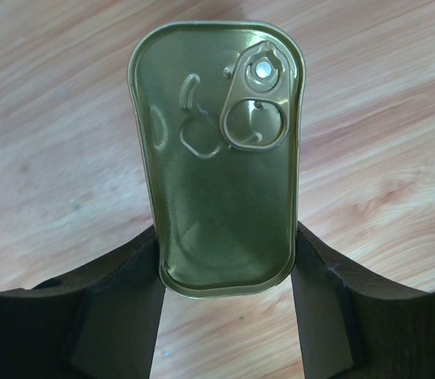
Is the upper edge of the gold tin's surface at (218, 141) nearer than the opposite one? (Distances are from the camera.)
Yes.
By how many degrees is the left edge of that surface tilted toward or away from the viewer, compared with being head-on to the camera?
0 degrees.
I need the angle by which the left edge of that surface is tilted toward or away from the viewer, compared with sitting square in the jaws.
5 degrees toward the viewer.
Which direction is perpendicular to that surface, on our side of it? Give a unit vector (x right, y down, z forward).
(0.00, 0.32, -0.95)
